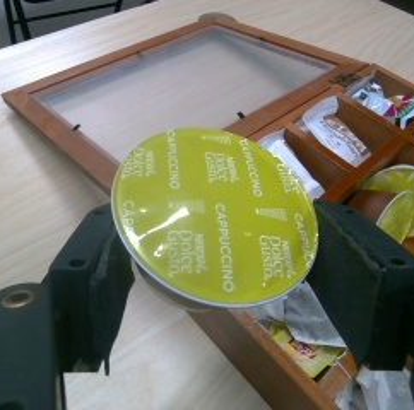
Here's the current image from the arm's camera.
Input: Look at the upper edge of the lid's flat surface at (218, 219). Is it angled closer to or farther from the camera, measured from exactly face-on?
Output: farther from the camera
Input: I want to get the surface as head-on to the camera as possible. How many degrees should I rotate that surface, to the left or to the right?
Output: turn it to the left by 14 degrees
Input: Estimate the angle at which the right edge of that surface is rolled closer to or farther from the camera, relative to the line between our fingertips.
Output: farther from the camera by 8 degrees
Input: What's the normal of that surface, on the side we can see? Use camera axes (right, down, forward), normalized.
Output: x=0.19, y=-0.54, z=-0.82
